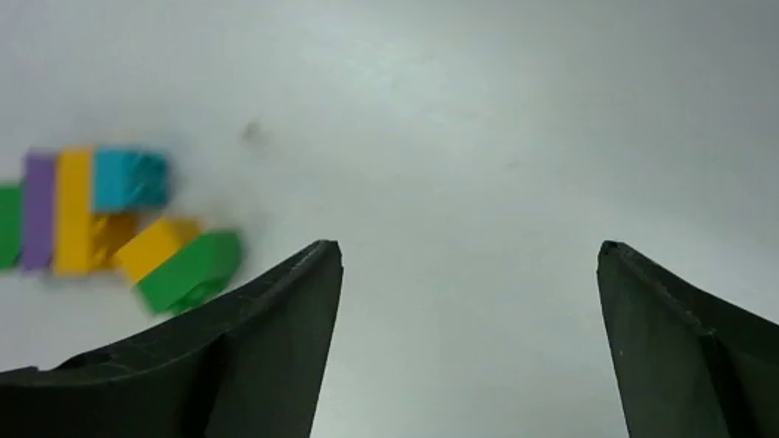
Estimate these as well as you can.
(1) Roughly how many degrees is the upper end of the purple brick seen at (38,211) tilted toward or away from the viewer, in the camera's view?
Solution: Away from the viewer by 1 degree
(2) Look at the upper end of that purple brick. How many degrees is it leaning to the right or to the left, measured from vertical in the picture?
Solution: To the right by 3 degrees
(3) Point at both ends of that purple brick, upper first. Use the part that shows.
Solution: (41,153) and (35,269)
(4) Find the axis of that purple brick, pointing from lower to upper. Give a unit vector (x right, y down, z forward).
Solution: x=0.00, y=-1.00, z=0.00
